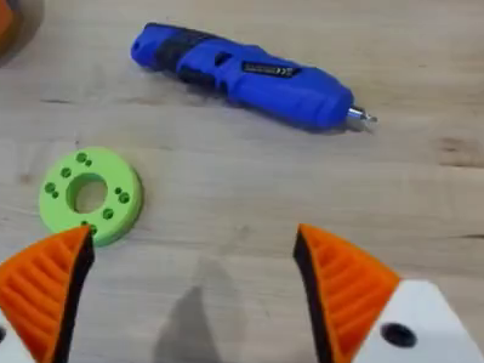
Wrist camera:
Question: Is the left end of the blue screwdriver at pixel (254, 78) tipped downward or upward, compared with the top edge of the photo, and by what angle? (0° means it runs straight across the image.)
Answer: 20° up

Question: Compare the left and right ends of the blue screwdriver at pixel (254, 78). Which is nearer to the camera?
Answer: Right

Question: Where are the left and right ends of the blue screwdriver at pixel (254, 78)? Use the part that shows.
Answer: (135, 34) and (375, 123)

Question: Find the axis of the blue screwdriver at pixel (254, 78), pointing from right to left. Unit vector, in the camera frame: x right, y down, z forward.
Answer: (-0.89, -0.41, 0.19)

